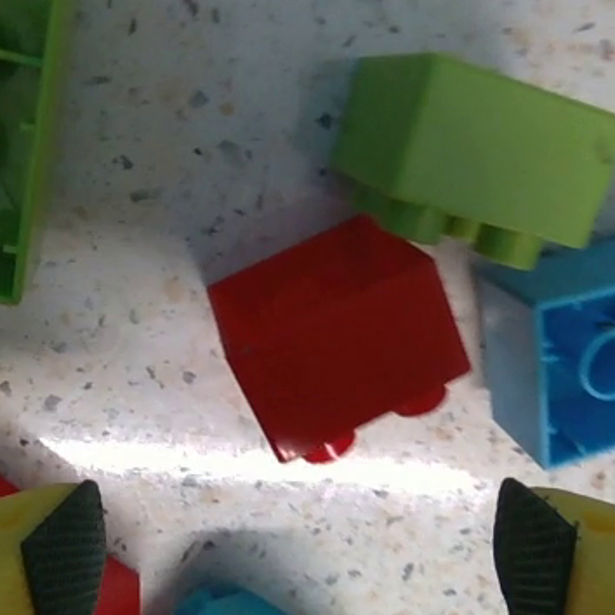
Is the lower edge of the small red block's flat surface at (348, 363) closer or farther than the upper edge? Farther.
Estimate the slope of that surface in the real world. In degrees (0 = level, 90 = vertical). 4°.
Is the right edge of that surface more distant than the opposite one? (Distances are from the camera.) Yes.
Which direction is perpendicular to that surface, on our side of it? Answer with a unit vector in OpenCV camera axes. x=0.20, y=0.27, z=-0.94
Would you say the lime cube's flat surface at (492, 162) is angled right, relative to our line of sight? Yes.
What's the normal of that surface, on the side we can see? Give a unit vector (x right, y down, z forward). x=0.20, y=0.36, z=-0.91
